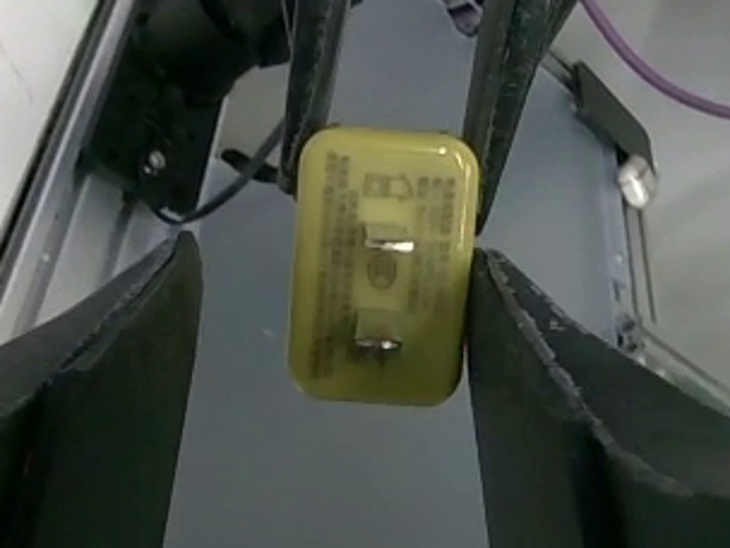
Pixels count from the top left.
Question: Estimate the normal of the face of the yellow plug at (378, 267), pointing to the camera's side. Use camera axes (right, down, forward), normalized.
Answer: x=0.00, y=0.19, z=-0.98

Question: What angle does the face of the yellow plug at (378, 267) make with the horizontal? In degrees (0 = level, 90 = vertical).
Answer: 56 degrees

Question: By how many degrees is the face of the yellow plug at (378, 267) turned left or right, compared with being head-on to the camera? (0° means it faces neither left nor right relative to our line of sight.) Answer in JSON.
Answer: {"direction": "right", "degrees": 1}

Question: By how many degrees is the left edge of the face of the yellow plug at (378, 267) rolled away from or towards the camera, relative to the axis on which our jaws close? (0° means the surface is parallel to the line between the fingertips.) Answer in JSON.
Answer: {"direction": "none", "degrees": 0}

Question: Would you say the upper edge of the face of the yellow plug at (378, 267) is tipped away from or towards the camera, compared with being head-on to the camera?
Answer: towards

